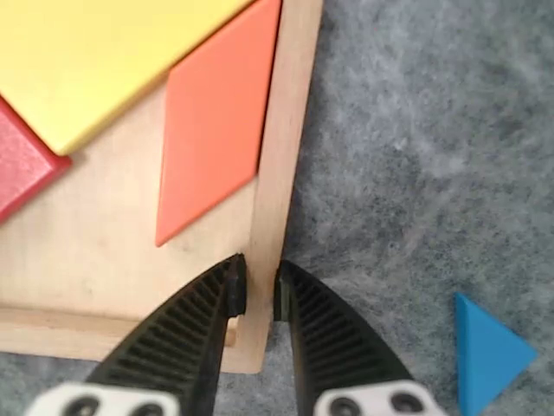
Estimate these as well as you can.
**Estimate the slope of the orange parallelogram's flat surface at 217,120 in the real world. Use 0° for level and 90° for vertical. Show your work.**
Normal (right, down, forward): x=-0.01, y=0.27, z=-0.96
Up: x=0.03, y=0.27, z=-0.96
Result: 2 degrees.

